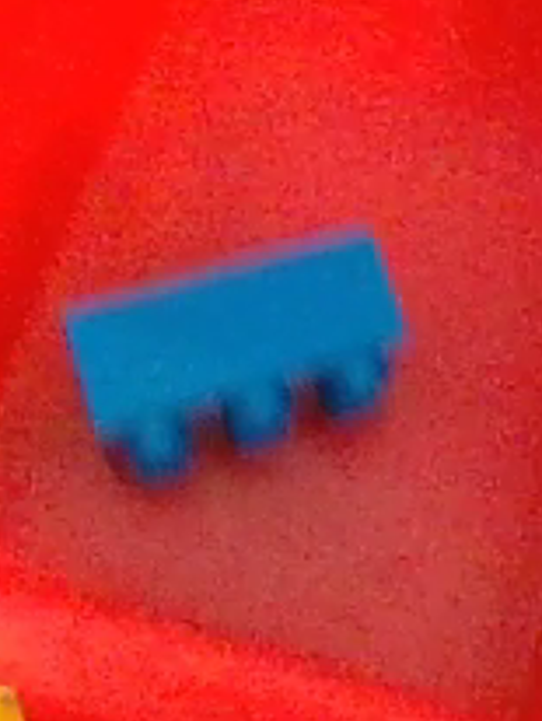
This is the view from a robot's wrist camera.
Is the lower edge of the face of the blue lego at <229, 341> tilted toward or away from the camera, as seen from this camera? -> toward
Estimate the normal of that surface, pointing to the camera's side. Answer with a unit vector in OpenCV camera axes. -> [0.01, -0.25, -0.97]
